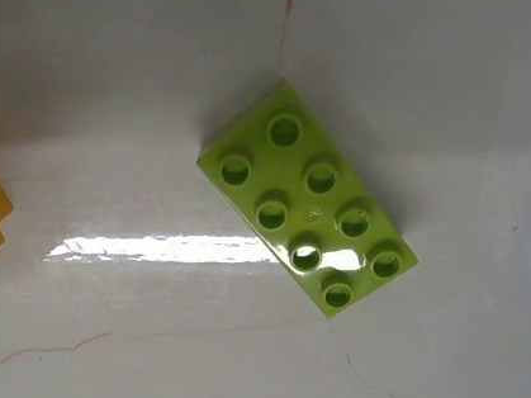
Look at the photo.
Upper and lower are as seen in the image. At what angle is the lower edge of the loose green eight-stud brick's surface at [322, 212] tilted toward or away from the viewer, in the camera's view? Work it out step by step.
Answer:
Normal (right, down, forward): x=0.06, y=0.27, z=-0.96
Result: 18 degrees away
